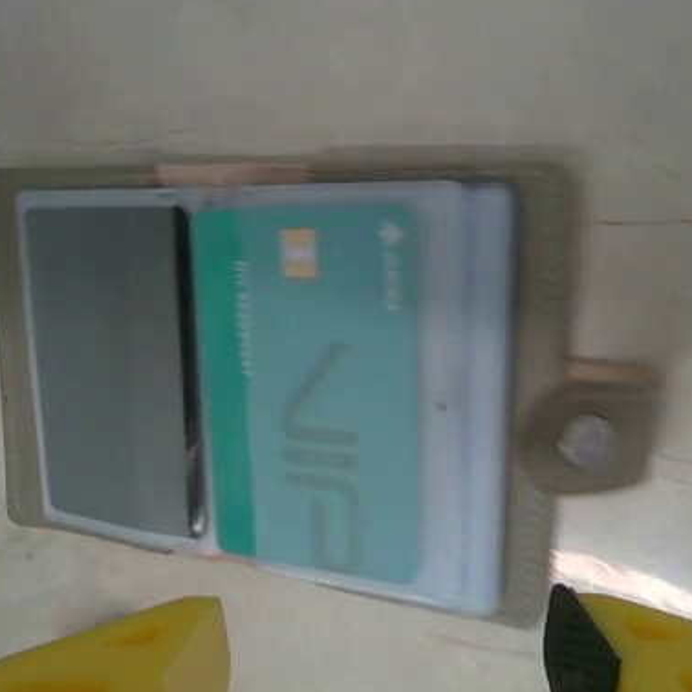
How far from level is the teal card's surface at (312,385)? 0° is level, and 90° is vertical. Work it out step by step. Normal (right, down, forward): x=-0.41, y=0.16, z=-0.90
Up: x=-0.42, y=0.17, z=-0.89
Result: 0 degrees
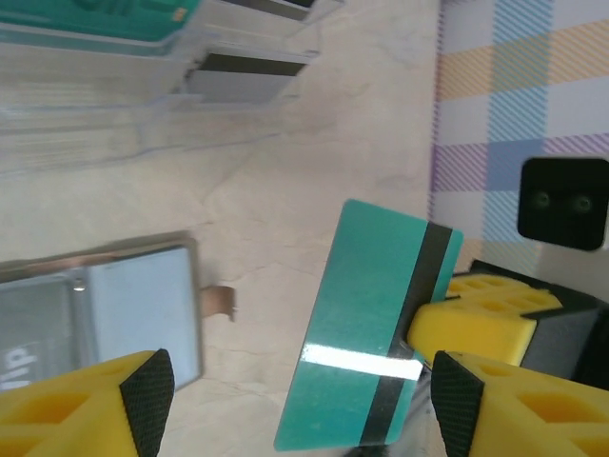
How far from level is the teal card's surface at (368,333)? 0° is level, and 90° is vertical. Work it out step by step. Normal (right, down, forward): x=0.33, y=0.16, z=-0.93
Up: x=0.80, y=0.05, z=-0.60
Result: 34 degrees
